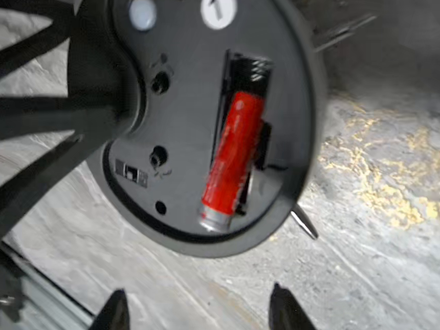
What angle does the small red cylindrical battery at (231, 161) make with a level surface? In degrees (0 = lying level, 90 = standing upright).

15°

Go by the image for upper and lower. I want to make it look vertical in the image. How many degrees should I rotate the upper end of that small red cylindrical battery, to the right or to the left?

Turn it left by 17°

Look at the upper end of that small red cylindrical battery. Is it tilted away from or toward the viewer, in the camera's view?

Toward

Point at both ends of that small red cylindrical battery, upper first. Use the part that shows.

(251, 93) and (211, 230)

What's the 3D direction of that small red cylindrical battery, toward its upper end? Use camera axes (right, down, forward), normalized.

x=0.29, y=-0.92, z=-0.25

